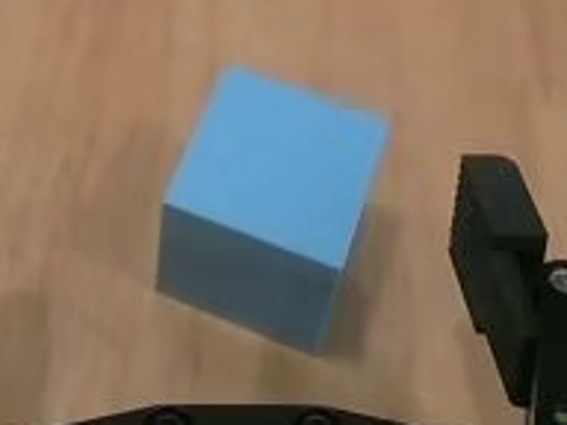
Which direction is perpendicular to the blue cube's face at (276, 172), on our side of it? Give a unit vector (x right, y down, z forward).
(0.11, -0.48, -0.87)
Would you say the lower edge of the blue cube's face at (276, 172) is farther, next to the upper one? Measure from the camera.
no
